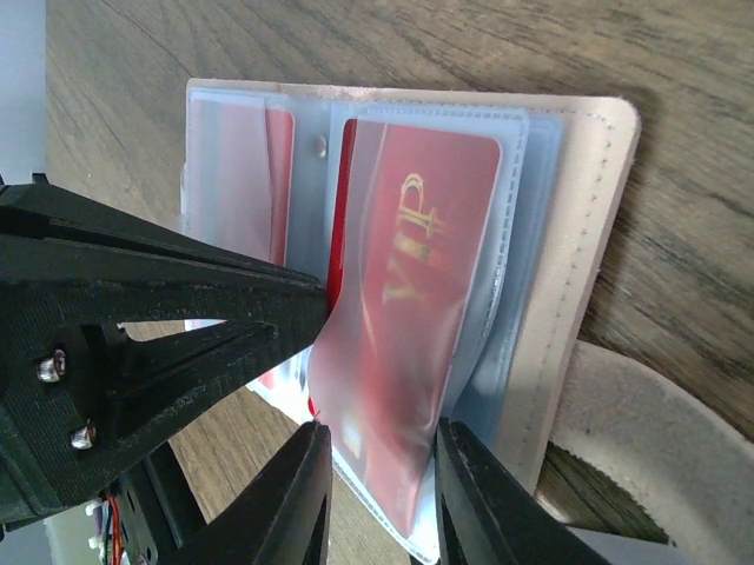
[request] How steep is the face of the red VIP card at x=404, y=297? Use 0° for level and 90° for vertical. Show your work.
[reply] Normal (right, down, forward): x=-0.78, y=0.06, z=-0.62
Up: x=-0.71, y=0.11, z=-0.70
Result: 7°
